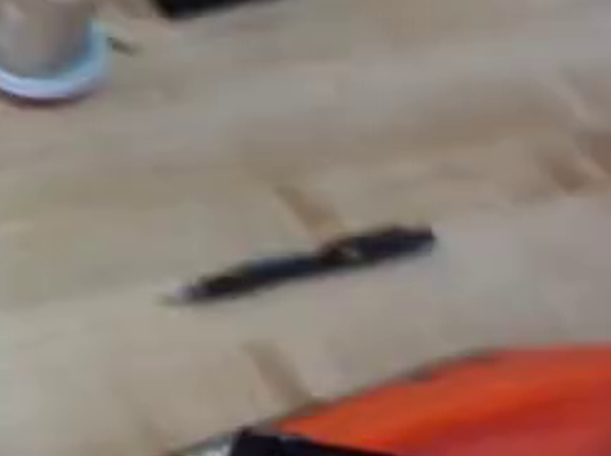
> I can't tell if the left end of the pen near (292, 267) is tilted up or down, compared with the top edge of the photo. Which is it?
down
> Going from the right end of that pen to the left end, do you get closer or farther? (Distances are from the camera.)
closer
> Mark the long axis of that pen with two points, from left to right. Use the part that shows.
(167, 298) and (433, 232)
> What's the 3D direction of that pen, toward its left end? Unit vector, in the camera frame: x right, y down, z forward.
x=-0.77, y=0.18, z=-0.61
